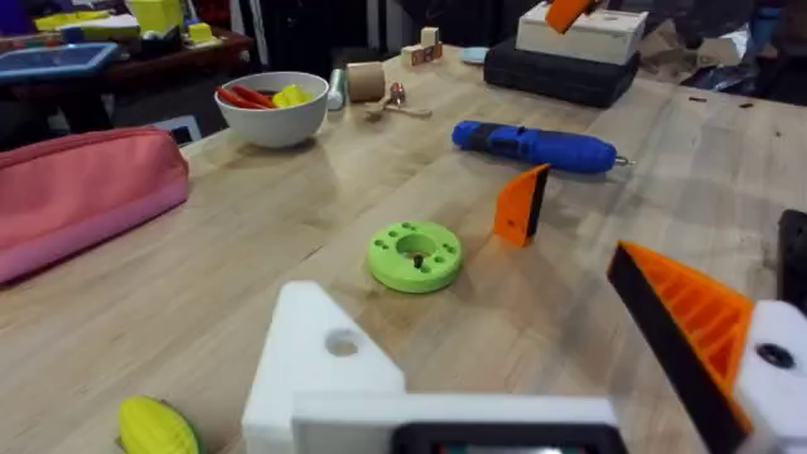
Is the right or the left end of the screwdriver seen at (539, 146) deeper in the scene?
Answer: left
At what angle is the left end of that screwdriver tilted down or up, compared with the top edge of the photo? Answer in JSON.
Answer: {"direction": "up", "degrees": 10}
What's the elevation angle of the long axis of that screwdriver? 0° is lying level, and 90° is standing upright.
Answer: 1 deg
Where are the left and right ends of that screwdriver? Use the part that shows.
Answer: (453, 131) and (634, 163)
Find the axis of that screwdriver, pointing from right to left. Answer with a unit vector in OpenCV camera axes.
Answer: x=-0.88, y=-0.25, z=0.41
